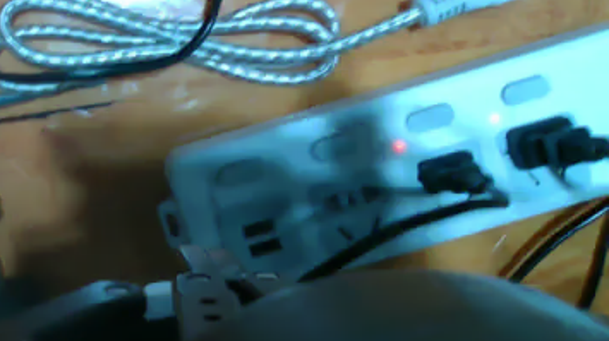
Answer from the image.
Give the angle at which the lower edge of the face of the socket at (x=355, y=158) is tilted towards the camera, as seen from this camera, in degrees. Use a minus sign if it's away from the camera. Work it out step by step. Normal (right, down, forward): x=0.19, y=0.10, z=-0.98
Result: -5
